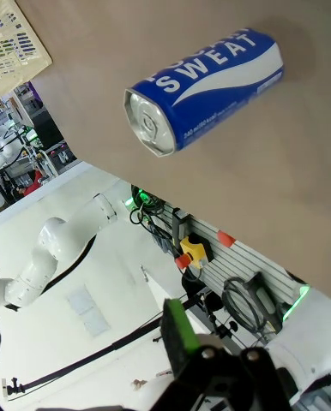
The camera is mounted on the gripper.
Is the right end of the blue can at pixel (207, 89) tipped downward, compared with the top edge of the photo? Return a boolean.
false
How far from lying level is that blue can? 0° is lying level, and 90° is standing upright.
87°
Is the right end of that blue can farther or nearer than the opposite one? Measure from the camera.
farther
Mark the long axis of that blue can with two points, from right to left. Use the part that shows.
(277, 44) and (137, 135)
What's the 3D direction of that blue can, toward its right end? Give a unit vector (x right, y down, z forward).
(0.77, -0.57, 0.30)
